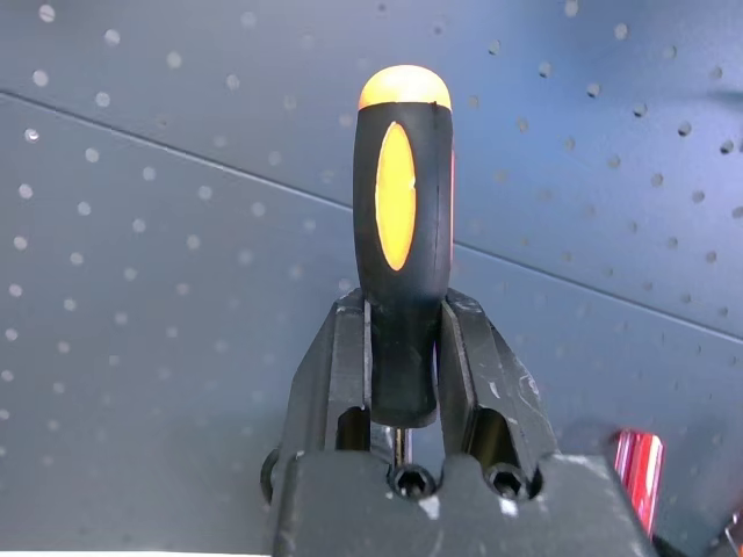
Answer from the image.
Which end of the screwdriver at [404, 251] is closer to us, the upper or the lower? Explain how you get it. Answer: Ends: upper [404, 65]; lower [402, 428]
Axis, lower to upper (right, down, forward): [-0.01, -0.98, -0.22]
Result: the upper end
